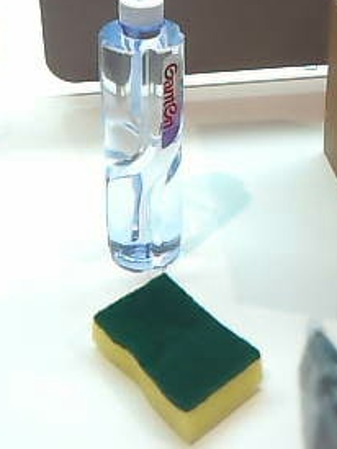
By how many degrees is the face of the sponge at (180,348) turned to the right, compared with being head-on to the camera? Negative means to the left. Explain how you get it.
Normal (right, down, forward): [-0.02, -0.76, -0.65]
Result: 0
